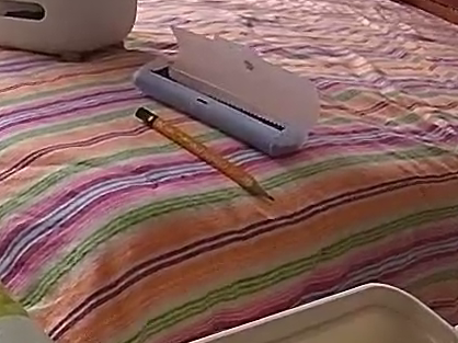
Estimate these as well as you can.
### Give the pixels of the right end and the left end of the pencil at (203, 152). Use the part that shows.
(269, 196) and (135, 111)

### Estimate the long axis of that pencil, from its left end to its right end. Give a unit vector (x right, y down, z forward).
(0.71, 0.44, -0.54)

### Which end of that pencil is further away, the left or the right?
left

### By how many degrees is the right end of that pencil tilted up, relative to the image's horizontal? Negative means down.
-32

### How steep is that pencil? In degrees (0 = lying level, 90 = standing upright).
5°

